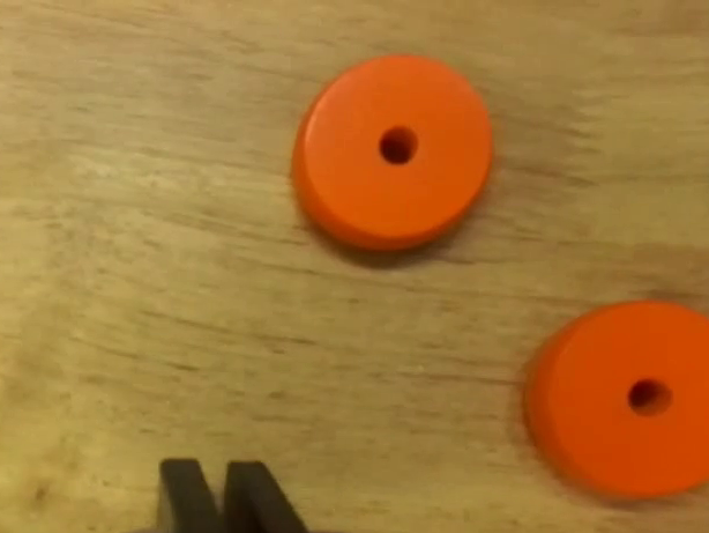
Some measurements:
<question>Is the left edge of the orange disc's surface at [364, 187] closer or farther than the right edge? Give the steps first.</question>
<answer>Normal (right, down, forward): [0.19, -0.19, -0.96]
Result: Closer</answer>
